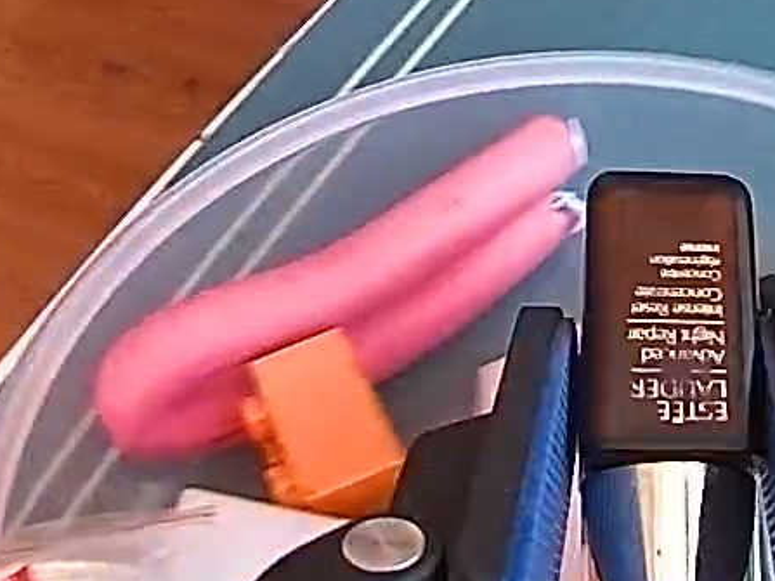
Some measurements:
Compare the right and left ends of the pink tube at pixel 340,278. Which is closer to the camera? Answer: left
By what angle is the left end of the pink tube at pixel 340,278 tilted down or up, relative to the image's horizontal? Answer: down by 30 degrees
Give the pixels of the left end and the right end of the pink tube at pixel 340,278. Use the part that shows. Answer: 100,418 and 582,135
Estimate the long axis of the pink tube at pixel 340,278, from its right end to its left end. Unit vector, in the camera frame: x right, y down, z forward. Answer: x=-0.82, y=0.50, z=-0.28
